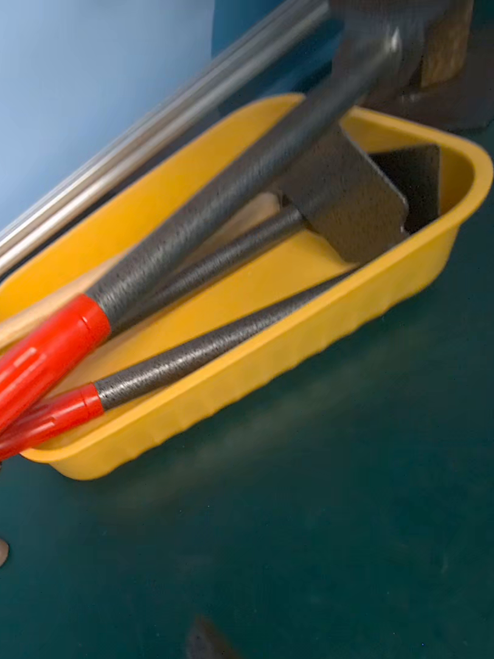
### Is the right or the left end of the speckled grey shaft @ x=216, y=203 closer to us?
Left.

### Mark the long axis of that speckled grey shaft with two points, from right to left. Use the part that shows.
x=398, y=43 and x=97, y=308

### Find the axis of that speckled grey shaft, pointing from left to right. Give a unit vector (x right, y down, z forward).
(0.61, -0.59, 0.52)

